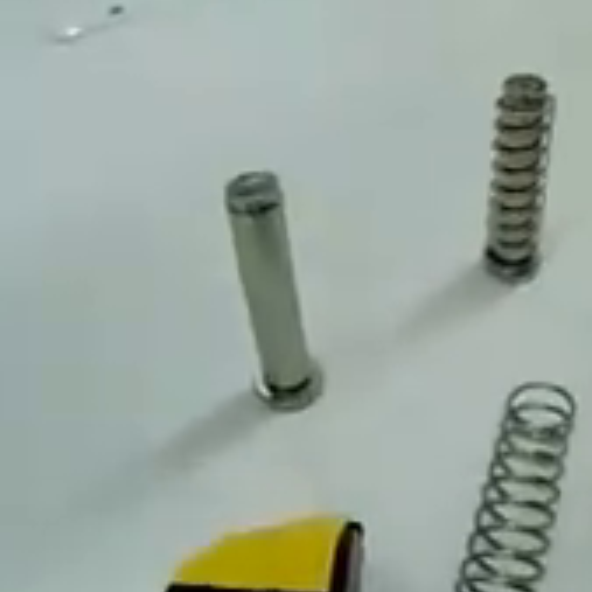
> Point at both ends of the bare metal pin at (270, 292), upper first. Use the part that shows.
(250, 173) and (295, 409)
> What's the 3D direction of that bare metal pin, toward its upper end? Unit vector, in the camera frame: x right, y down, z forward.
(-0.12, -0.75, -0.65)
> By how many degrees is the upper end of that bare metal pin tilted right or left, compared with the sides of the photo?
Left by 11°.
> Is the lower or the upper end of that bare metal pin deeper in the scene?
Lower.
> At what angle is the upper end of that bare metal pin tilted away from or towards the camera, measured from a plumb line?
0°.
